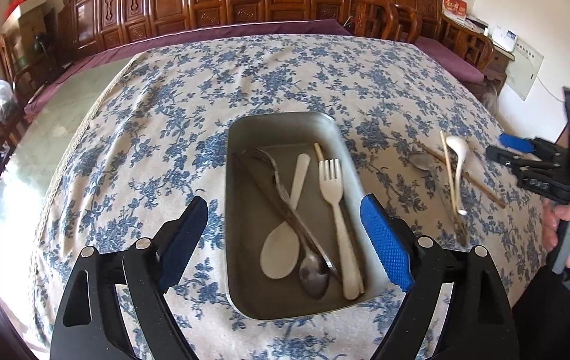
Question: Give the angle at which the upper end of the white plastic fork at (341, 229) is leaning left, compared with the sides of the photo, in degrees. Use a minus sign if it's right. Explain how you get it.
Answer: Ends: upper (323, 160); lower (355, 298)
Result: 13

